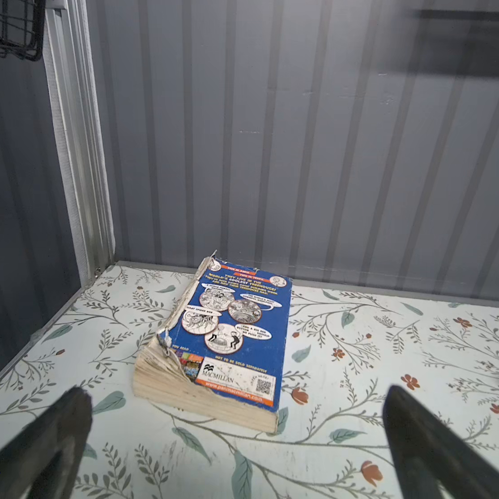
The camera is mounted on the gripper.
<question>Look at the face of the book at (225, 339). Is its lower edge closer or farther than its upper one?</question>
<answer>closer</answer>
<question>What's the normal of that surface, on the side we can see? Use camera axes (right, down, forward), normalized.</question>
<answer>x=0.12, y=-0.87, z=-0.47</answer>
